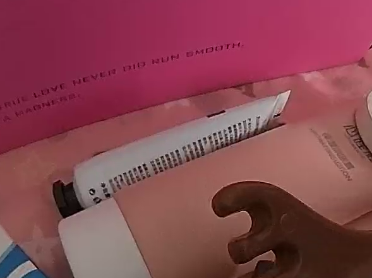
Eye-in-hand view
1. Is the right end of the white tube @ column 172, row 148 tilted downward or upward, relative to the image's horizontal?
up
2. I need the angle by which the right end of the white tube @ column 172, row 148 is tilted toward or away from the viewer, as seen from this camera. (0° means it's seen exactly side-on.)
4° away
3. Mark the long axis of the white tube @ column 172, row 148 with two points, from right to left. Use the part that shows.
column 293, row 103 and column 54, row 198
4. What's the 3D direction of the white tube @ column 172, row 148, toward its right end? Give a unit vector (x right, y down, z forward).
x=0.93, y=-0.35, z=0.11
